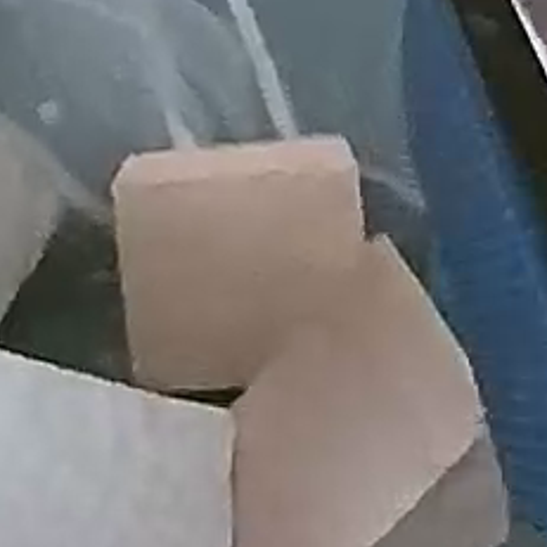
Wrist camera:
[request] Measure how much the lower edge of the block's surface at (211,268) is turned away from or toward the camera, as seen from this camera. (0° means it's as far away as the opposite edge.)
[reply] 6 deg away from the camera
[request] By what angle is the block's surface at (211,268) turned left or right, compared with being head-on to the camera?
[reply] 13 deg left
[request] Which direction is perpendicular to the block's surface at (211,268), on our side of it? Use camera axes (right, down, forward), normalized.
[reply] [-0.18, 0.12, -0.98]
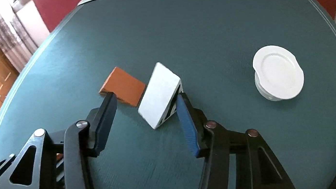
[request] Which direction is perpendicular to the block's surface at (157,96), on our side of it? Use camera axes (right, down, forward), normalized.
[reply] [-0.68, -0.01, -0.74]
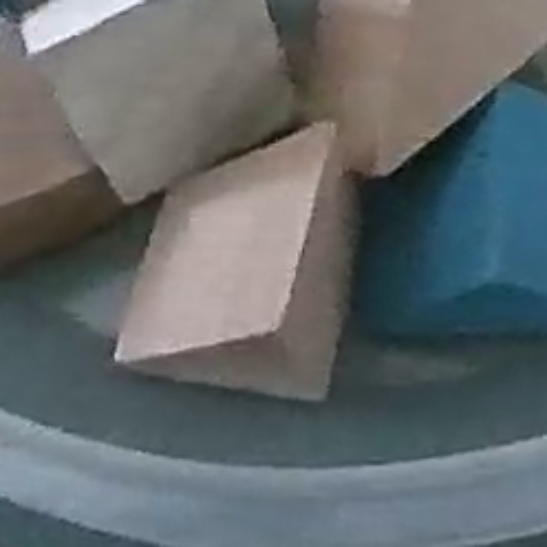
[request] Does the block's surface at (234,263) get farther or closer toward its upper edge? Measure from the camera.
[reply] farther
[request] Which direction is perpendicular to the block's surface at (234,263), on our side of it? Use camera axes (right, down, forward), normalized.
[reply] [-0.58, -0.38, -0.72]
